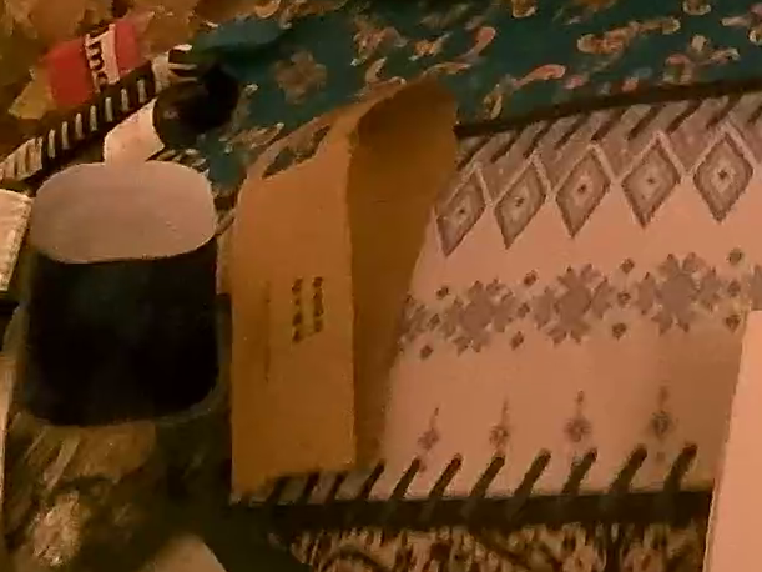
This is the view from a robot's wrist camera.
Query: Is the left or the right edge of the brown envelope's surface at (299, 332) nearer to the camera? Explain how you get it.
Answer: Normal (right, down, forward): (-0.49, -0.27, -0.83)
Result: Right
